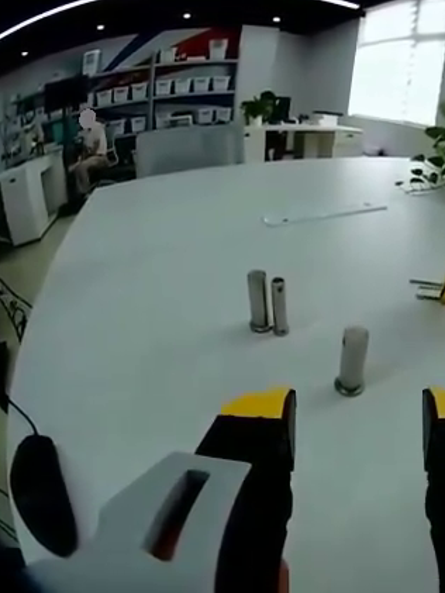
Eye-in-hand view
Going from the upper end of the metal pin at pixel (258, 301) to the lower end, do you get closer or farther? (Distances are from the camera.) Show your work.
Ends: lower (260, 332); upper (256, 270)
Axis, upper to lower (right, down, forward): x=0.10, y=0.82, z=0.56
Result: farther
